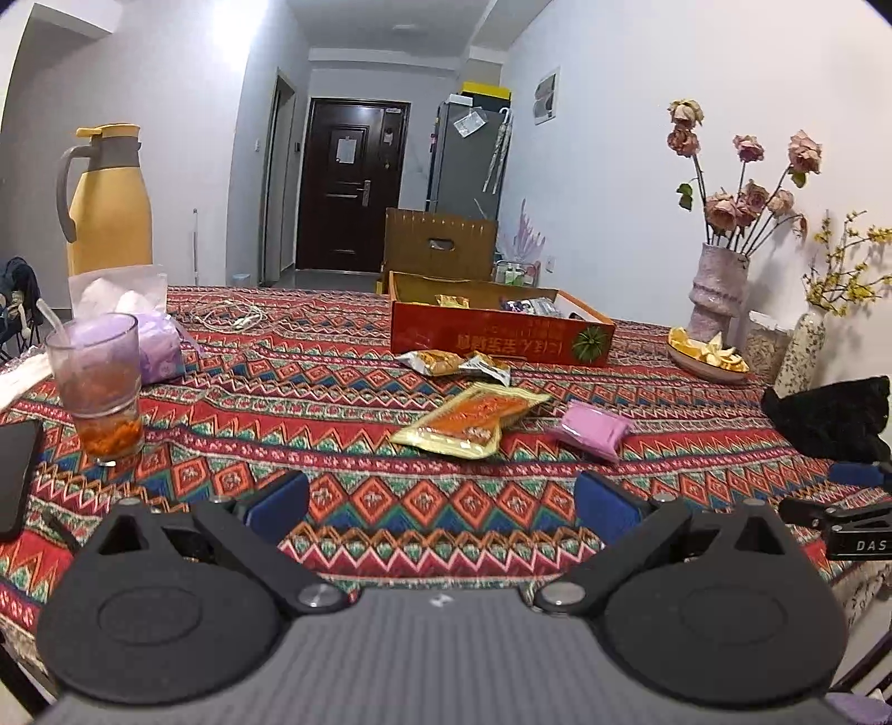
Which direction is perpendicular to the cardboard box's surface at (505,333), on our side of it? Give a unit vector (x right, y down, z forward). x=0.14, y=0.43, z=-0.89
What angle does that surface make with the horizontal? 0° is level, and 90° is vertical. 88°
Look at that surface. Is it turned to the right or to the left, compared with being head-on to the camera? Right
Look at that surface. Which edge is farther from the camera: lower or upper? Lower
